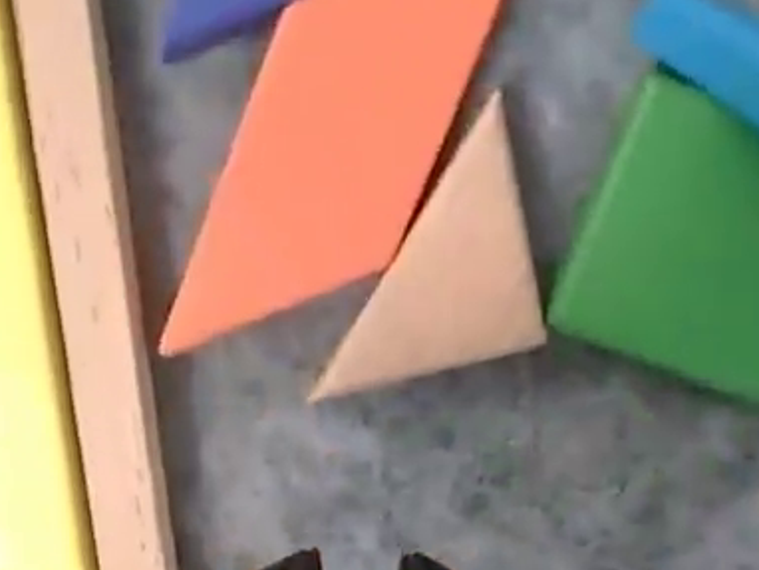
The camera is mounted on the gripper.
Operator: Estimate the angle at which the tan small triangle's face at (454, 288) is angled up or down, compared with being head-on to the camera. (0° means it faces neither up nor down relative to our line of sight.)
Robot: 4° down
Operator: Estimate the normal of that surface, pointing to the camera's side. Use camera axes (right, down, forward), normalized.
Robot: (0.03, 0.07, -1.00)
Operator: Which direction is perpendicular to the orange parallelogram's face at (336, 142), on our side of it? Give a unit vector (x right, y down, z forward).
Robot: (0.03, 0.08, -1.00)
